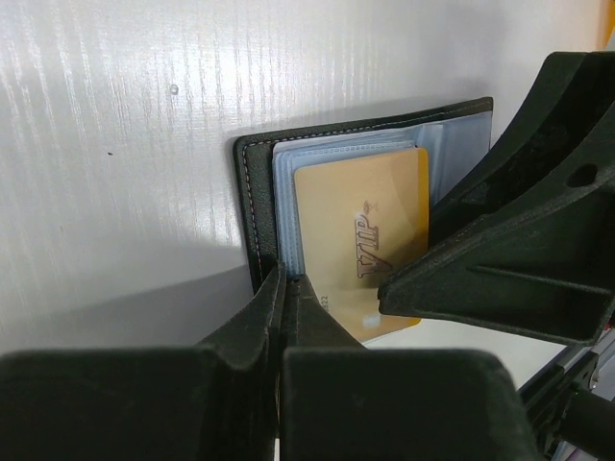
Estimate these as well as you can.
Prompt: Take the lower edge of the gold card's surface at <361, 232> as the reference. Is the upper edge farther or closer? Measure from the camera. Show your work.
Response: Normal (right, down, forward): [0.28, 0.22, -0.93]
Result: Closer.

